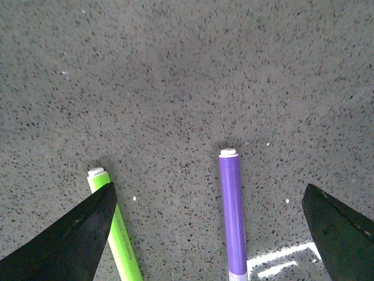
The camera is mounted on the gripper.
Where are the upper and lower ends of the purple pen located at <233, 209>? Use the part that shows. <228, 148> and <238, 280>
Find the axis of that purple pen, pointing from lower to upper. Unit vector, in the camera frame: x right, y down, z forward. [-0.08, -1.00, 0.00]
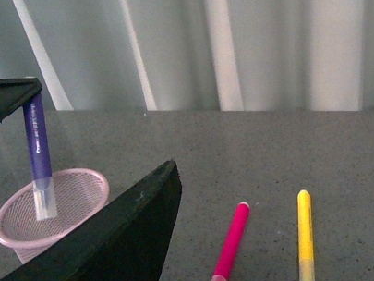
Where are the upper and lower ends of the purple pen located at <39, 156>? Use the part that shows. <31, 94> and <47, 218>
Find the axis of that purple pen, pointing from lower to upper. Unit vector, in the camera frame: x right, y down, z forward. [-0.03, -0.93, -0.38]
